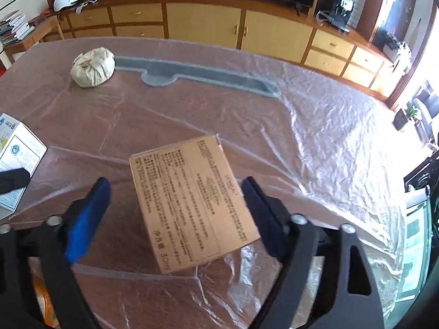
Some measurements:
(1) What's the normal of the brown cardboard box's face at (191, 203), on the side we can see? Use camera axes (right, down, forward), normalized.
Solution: [0.16, -0.44, -0.89]
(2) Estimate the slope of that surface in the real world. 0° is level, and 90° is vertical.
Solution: 1°
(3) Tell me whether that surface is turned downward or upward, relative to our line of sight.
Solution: up
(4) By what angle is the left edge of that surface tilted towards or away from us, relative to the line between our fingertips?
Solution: away by 2°
